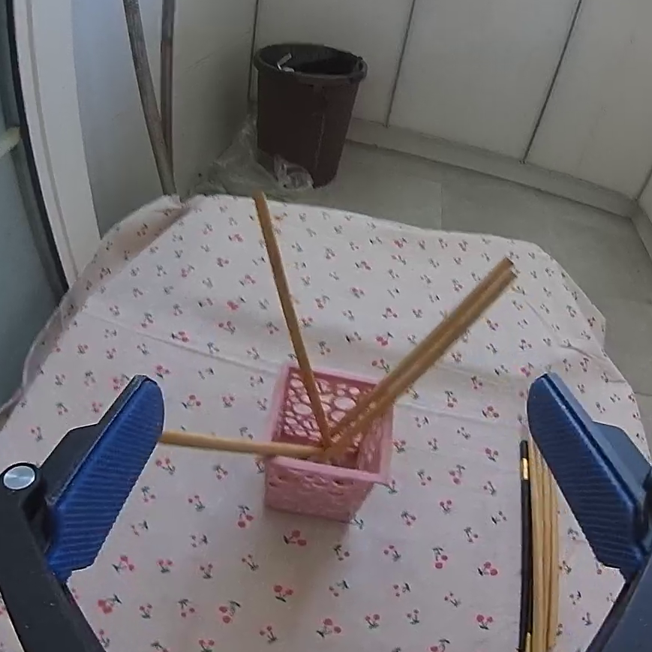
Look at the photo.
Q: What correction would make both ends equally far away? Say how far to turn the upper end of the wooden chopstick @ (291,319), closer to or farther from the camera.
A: turn it 13° farther from the camera
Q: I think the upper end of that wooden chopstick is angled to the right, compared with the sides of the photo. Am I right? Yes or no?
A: no
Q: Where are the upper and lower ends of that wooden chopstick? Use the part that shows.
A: (257,191) and (328,446)
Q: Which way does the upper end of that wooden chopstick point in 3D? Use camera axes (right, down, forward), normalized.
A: x=-0.25, y=-0.94, z=-0.24
